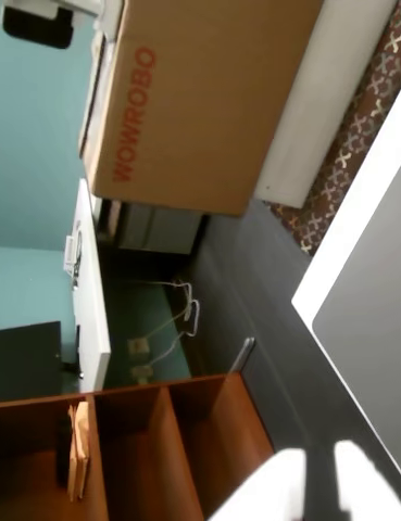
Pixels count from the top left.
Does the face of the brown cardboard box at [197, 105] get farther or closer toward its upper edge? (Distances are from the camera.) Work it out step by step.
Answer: Normal (right, down, forward): [0.24, 0.61, -0.76]
Result: Closer
